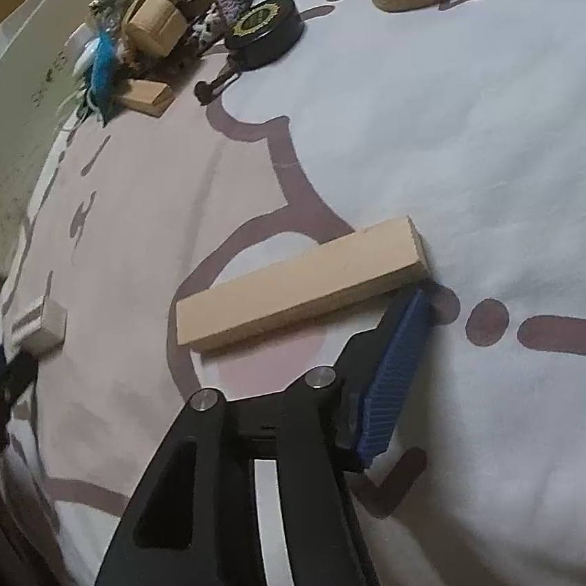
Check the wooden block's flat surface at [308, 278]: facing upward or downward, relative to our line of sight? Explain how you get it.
Normal (right, down, forward): x=-0.56, y=-0.33, z=-0.76
Result: upward
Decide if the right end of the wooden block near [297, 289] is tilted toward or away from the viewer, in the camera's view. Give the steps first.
Ends: right [422, 247]; left [173, 330]
Axis, left to right (right, down, forward): x=0.83, y=-0.28, z=-0.49
Result: toward the viewer
